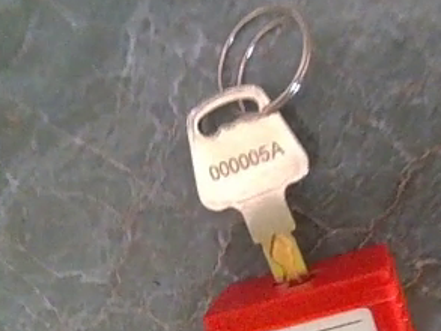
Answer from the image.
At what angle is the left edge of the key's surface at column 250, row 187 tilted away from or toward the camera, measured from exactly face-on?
away from the camera by 13°
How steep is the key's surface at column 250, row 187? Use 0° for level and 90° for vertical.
1°
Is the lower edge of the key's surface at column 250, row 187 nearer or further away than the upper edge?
further away
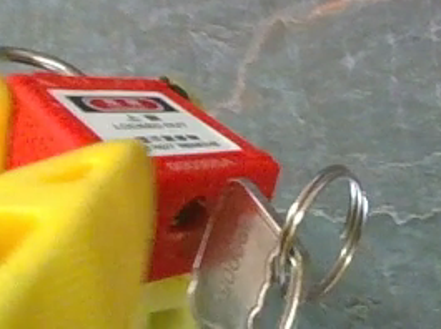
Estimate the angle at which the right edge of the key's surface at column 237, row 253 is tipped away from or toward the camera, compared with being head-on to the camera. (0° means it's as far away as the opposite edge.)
toward the camera by 50°
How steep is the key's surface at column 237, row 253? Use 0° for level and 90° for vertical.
9°
